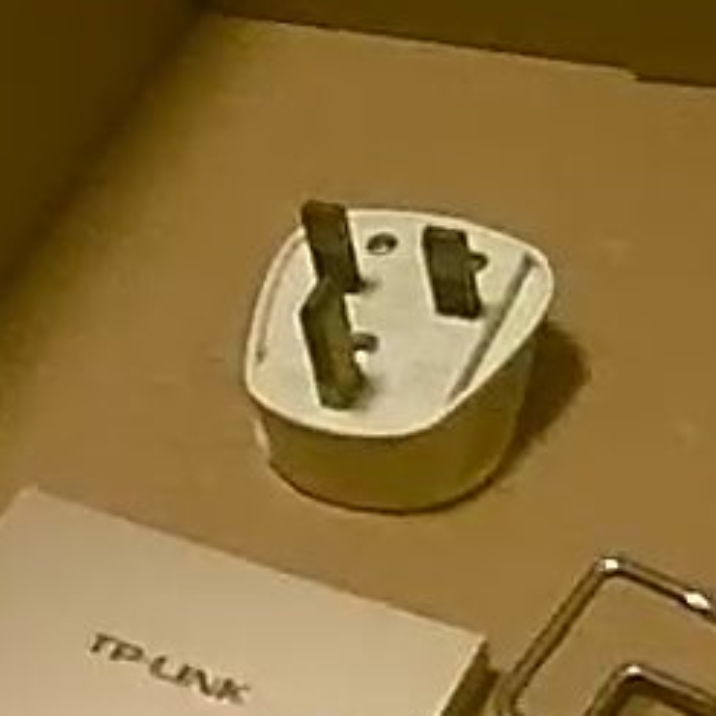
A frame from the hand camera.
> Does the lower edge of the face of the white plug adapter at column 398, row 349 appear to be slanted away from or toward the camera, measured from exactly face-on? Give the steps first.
Normal (right, down, forward): (-0.13, -0.63, -0.77)
Result: toward
